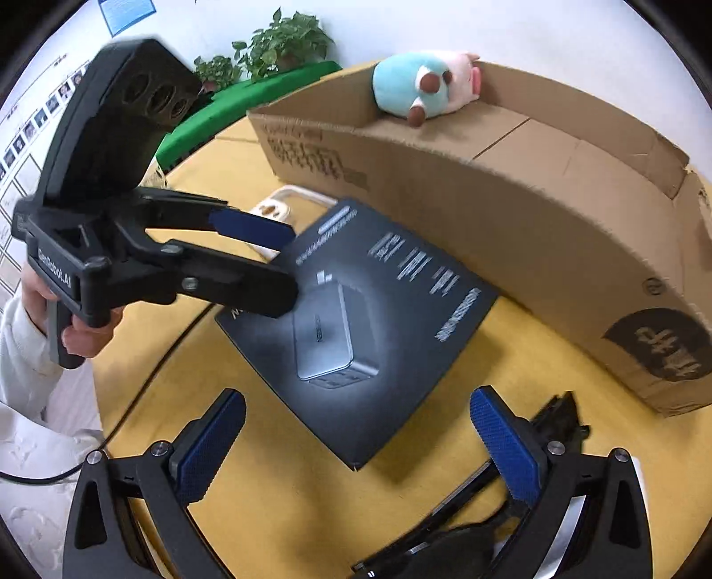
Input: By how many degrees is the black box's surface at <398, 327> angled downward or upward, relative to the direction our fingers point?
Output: 40 degrees upward
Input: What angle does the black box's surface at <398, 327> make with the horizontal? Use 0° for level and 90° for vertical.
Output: 6 degrees
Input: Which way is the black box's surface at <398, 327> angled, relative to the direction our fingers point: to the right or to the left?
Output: To the left
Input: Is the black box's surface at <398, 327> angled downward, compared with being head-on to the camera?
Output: No
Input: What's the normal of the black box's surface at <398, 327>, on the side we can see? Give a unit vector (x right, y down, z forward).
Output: [-0.16, -0.48, -0.86]
